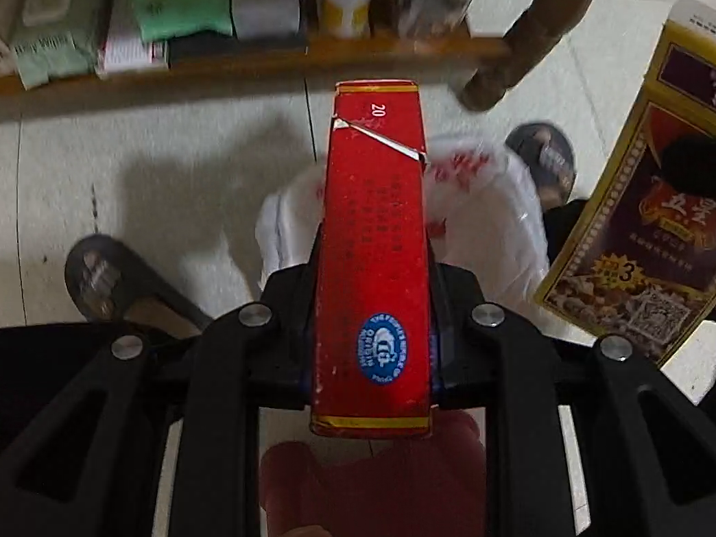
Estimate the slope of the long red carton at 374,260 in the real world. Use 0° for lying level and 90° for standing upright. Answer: 18 degrees.
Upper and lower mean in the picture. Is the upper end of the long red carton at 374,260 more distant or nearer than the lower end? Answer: More distant.
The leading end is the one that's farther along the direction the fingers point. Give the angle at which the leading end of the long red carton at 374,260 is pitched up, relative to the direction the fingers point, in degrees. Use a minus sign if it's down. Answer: 38
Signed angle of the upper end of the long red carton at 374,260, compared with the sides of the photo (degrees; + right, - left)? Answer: 0
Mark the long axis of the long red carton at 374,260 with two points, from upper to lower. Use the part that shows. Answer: 374,80 and 373,438
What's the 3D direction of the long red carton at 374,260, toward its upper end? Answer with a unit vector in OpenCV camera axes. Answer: x=0.02, y=-0.95, z=0.31
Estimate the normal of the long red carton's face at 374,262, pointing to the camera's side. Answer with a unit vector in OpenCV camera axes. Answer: x=-0.02, y=-0.31, z=-0.95
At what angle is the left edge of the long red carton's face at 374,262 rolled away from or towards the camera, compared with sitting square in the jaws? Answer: 0 degrees.
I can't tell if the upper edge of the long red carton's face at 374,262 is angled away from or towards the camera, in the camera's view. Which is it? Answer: Away.
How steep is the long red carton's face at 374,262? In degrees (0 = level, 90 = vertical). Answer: 20 degrees.
